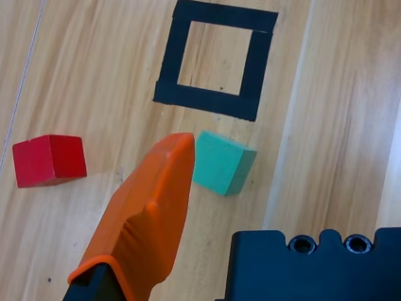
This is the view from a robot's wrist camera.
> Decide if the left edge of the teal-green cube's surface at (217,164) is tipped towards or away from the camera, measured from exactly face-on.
Away.
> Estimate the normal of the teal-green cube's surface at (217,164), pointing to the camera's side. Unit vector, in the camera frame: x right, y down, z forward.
(-0.41, -0.04, -0.91)
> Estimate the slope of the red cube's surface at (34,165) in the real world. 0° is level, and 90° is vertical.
1 deg.
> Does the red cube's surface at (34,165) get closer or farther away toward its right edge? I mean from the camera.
Closer.
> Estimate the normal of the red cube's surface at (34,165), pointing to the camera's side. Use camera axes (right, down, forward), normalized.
(-0.40, -0.02, -0.92)
